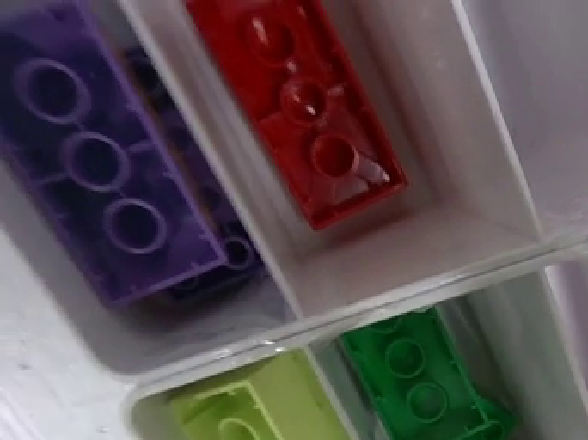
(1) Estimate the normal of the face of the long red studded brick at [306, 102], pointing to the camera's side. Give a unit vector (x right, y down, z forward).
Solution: x=-0.04, y=0.07, z=-1.00
